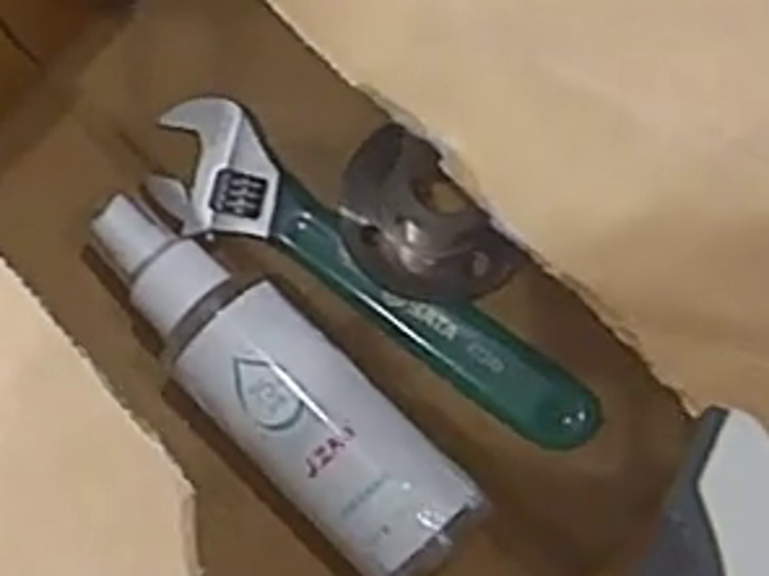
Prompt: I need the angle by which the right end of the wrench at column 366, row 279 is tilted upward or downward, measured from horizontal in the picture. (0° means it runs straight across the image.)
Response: Down by 36 degrees

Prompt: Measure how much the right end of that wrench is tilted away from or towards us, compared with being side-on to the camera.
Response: Towards by 6 degrees

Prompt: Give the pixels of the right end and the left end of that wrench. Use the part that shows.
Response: column 588, row 441 and column 154, row 126

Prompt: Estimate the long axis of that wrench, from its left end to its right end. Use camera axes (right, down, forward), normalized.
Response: x=0.80, y=0.60, z=-0.09

